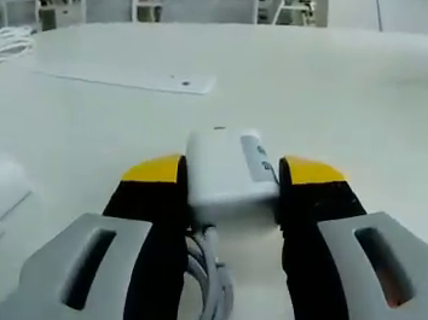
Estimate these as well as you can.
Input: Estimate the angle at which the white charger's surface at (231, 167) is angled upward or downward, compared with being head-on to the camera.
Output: 48° upward
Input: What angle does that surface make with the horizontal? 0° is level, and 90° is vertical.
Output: 2°
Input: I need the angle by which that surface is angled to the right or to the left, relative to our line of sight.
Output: 0°
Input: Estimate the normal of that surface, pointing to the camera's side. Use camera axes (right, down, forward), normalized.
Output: x=-0.04, y=-0.77, z=-0.64
